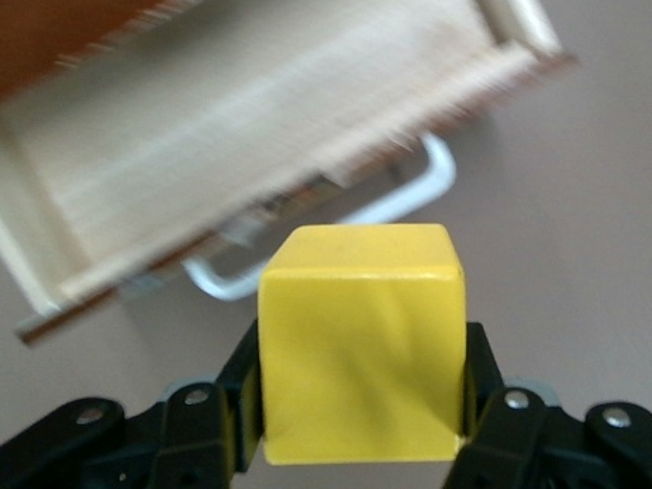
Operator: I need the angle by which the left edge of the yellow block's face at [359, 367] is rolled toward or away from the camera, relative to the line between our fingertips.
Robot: 3 degrees toward the camera
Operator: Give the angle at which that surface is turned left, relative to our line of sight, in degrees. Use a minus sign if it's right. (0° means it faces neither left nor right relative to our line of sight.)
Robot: 1
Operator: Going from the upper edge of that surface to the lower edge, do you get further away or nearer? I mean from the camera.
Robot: further away
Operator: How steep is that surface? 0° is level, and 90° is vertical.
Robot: 3 degrees
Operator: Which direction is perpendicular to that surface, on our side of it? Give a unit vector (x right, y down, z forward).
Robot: (-0.08, 0.25, -0.97)
